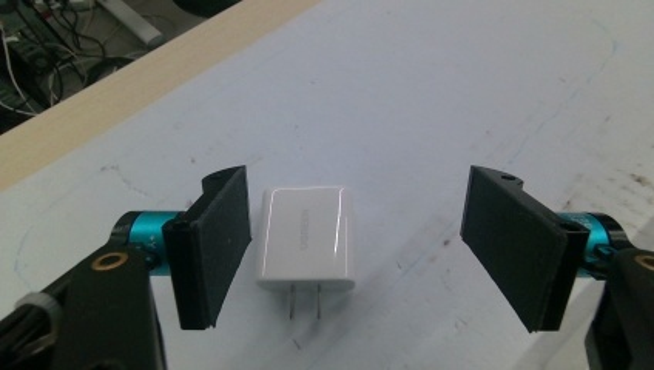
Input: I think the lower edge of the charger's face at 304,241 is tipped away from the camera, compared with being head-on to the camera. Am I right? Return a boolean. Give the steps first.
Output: Normal (right, down, forward): (-0.01, -0.51, -0.86)
Result: false
